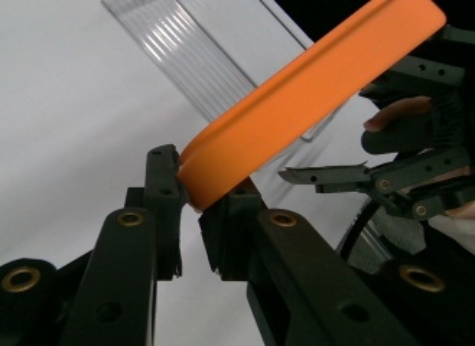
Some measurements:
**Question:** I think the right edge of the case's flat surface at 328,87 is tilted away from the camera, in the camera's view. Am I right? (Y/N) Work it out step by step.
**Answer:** Normal (right, down, forward): x=0.19, y=0.10, z=-0.98
Result: Y

